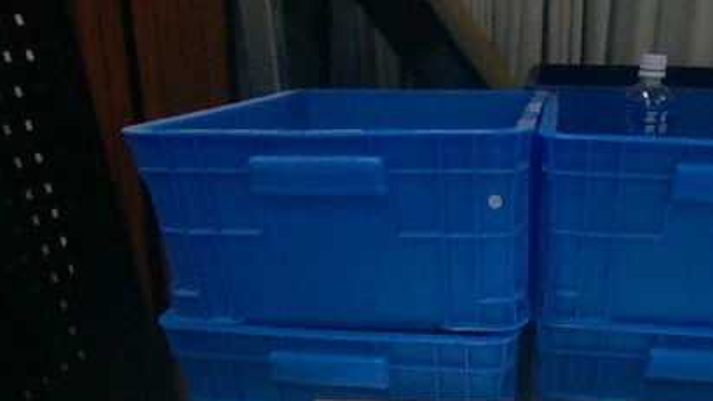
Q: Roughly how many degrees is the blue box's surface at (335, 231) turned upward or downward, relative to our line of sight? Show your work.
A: Normal (right, down, forward): [-0.26, 0.25, -0.93]
Result: 17 deg down
